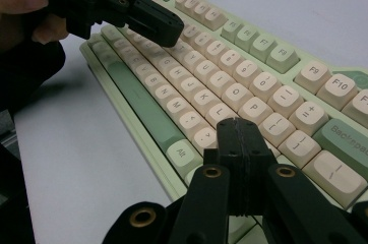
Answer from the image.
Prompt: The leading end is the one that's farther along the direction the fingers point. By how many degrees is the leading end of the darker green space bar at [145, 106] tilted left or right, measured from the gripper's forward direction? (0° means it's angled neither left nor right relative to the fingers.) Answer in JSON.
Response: {"direction": "left", "degrees": 40}

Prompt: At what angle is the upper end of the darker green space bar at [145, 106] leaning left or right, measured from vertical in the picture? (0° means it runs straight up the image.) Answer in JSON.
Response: {"direction": "left", "degrees": 38}

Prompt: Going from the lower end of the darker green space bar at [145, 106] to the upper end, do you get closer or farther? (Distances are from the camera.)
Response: farther

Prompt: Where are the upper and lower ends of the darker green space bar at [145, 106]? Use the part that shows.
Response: [112, 63] and [175, 144]

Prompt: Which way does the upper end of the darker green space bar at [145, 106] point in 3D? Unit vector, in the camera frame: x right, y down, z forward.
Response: (-0.52, -0.59, 0.62)

